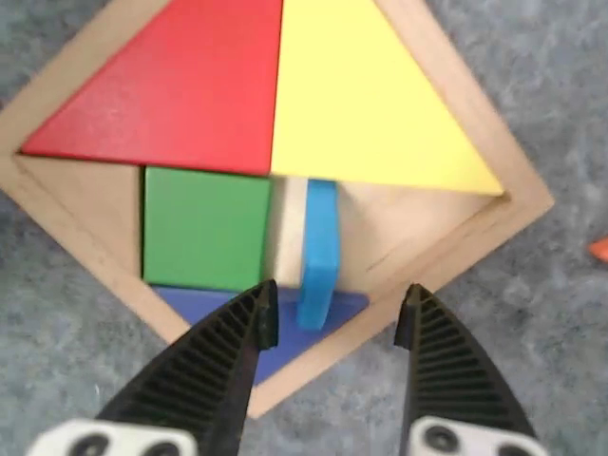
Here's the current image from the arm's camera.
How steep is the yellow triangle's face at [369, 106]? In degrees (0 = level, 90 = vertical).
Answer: 0°
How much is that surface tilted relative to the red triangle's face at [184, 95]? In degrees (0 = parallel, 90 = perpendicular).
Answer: 1°
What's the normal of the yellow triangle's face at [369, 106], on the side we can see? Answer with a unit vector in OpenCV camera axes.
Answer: x=0.02, y=0.30, z=-0.96
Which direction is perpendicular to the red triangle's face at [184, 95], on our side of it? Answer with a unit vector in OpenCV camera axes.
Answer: x=0.01, y=0.28, z=-0.96
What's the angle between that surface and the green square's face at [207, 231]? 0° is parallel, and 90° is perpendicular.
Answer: 1°
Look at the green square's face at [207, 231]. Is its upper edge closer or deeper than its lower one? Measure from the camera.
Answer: Closer
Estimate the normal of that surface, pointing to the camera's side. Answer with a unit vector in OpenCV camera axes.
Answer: x=0.01, y=0.30, z=-0.95
